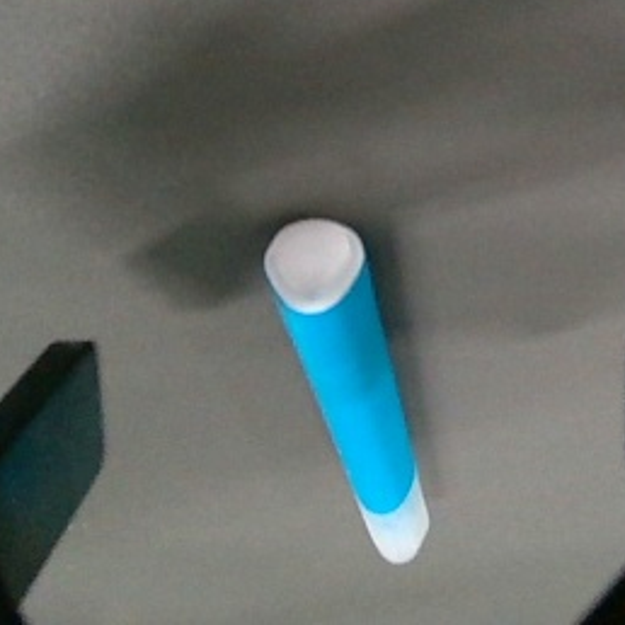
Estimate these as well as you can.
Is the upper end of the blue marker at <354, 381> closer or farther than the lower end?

Closer

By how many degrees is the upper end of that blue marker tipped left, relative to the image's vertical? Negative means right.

19

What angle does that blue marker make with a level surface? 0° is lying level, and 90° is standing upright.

2 deg

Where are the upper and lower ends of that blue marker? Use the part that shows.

<300, 221> and <413, 559>

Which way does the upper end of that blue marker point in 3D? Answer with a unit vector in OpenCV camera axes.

x=-0.19, y=-0.50, z=-0.85

